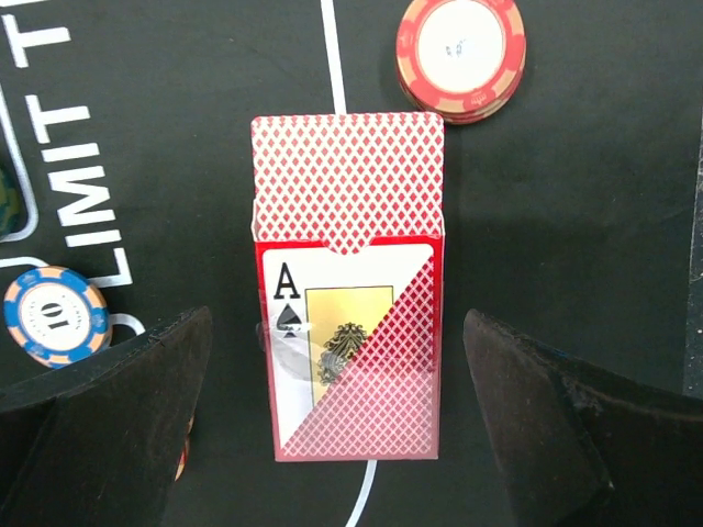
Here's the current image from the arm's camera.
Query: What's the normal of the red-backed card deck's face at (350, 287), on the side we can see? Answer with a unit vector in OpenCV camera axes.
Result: (-0.01, 0.22, -0.98)
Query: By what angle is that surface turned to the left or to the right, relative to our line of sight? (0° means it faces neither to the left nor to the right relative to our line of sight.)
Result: To the left by 1 deg
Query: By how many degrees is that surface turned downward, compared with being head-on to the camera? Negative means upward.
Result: 16
